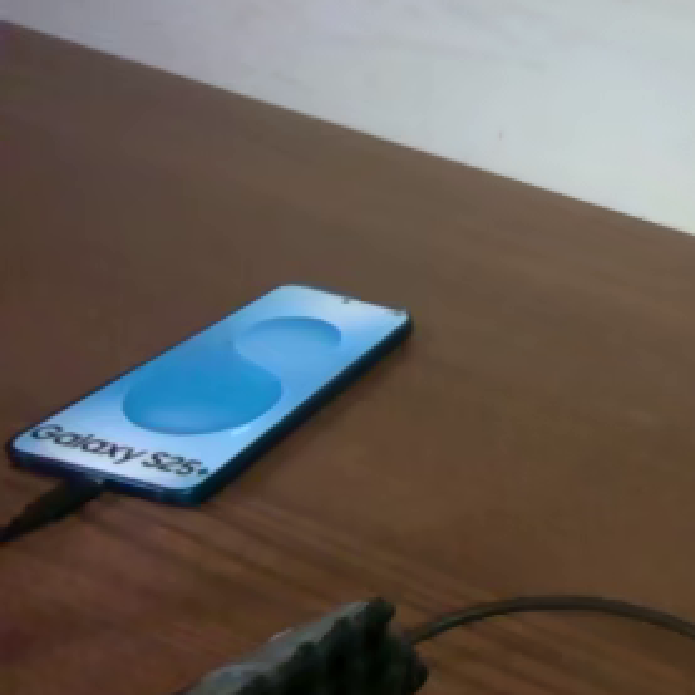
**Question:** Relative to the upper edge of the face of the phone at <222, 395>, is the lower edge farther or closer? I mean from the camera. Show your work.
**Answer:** Normal (right, down, forward): (-0.05, -0.85, -0.52)
Result: Closer.

